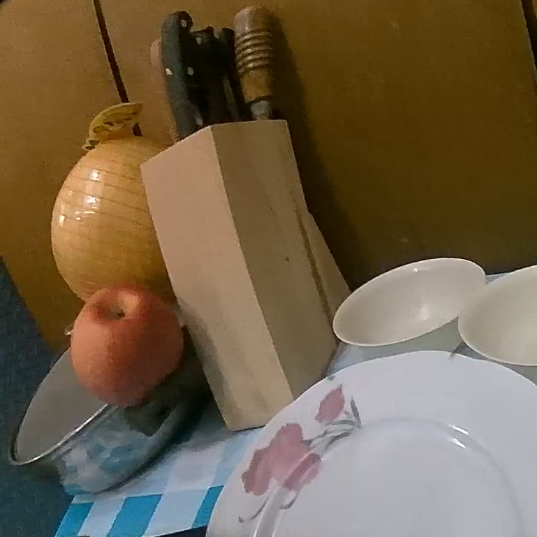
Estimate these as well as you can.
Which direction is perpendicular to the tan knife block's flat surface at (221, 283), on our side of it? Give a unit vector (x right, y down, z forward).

(-0.45, 0.25, -0.86)

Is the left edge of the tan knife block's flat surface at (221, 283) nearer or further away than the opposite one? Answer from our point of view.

further away

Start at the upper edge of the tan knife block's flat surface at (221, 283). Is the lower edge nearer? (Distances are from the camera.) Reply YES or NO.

NO

